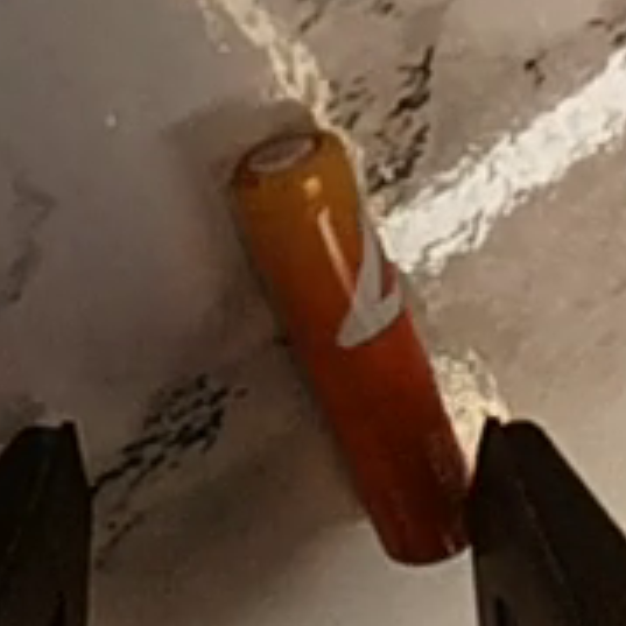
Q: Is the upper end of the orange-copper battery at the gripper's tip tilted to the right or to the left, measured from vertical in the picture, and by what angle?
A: to the left by 22°
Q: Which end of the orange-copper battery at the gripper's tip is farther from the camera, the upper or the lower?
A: the lower end
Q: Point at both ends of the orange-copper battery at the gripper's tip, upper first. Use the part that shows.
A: x=270, y=125 and x=441, y=558
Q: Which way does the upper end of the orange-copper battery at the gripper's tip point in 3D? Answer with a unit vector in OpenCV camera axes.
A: x=-0.33, y=-0.83, z=-0.45
